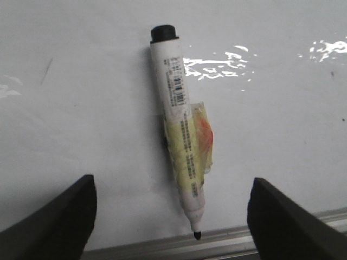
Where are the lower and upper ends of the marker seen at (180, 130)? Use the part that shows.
(200, 239) and (161, 25)
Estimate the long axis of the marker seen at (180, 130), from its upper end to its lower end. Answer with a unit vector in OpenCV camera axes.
x=0.18, y=0.93, z=0.31
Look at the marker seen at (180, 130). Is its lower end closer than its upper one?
nope
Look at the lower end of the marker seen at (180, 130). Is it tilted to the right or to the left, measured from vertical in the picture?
to the right
